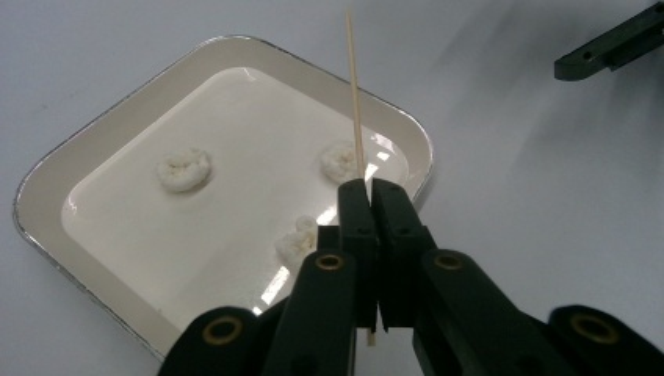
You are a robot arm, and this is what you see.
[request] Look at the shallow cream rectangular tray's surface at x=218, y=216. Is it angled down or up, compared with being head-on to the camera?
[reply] Up.
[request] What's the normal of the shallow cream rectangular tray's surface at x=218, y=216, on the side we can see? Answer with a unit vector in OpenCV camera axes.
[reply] [0.04, -0.50, -0.87]
